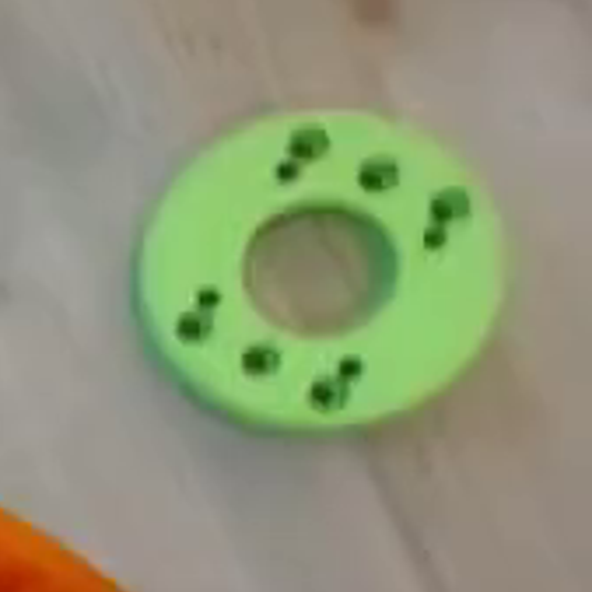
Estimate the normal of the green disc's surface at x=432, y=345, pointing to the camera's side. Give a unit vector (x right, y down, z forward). x=0.21, y=-0.17, z=-0.96
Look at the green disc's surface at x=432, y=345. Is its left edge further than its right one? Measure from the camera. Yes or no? No.
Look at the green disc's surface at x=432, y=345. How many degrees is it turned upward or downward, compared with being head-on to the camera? Up by 8°.
